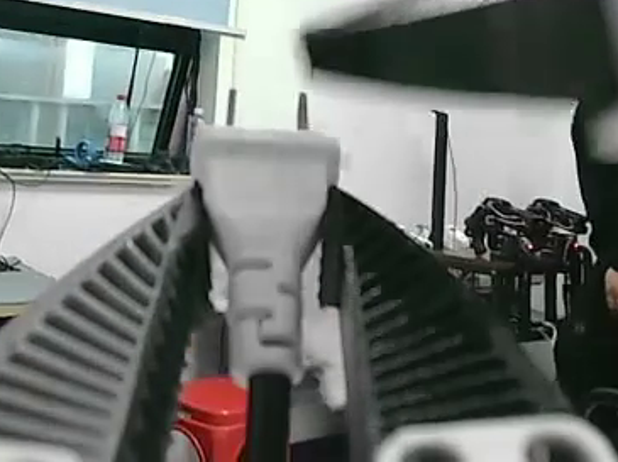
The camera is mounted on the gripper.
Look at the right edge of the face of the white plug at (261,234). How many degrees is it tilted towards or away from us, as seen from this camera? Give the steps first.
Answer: Normal (right, down, forward): (0.08, -0.26, -0.96)
Result: away from us by 1°
